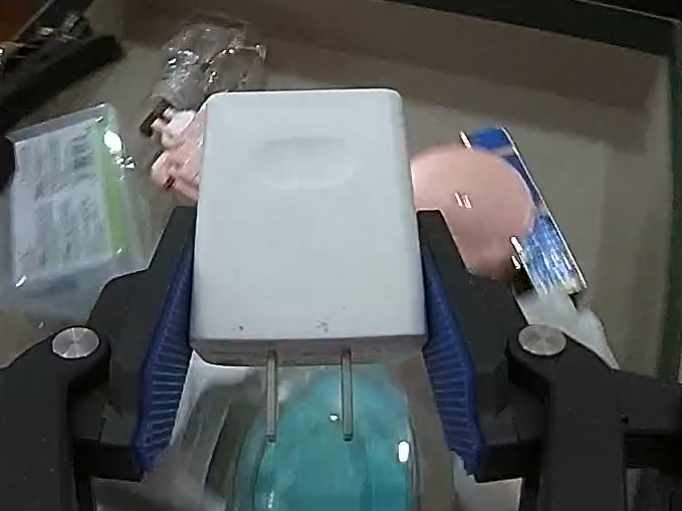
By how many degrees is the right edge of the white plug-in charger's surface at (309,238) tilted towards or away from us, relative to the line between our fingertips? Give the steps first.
Normal (right, down, forward): [0.02, -0.35, -0.94]
Line between the fingertips: [1.00, -0.01, 0.06]
Result: Towards by 2°.
